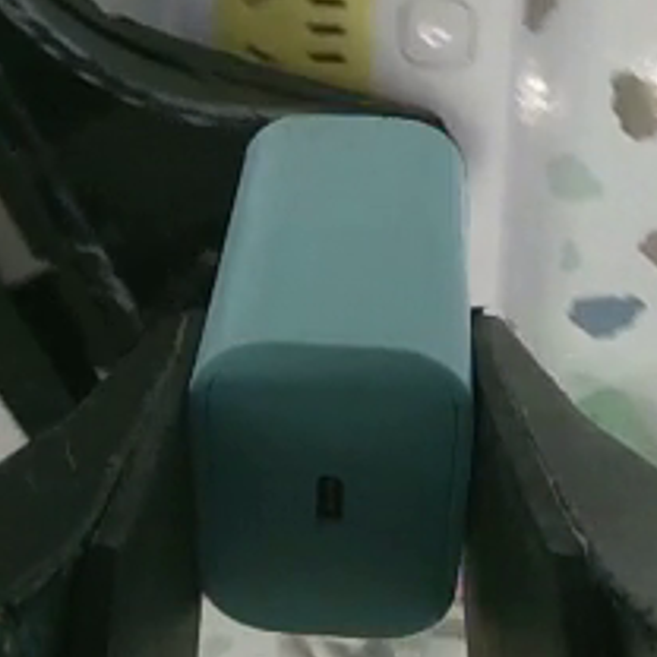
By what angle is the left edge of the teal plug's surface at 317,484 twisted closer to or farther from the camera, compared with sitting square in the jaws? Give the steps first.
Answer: Normal (right, down, forward): (-0.08, 0.53, -0.85)
Line between the fingertips: (1.00, 0.00, -0.01)
Result: 4 degrees farther
